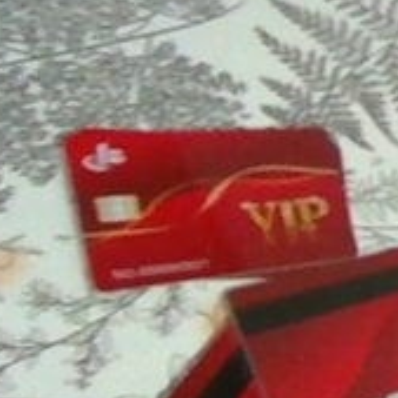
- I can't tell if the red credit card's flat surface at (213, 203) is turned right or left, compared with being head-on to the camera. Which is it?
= Right.
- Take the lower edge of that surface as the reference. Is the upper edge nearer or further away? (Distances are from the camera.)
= Further away.
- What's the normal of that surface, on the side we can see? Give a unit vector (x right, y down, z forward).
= (0.38, -0.34, -0.86)
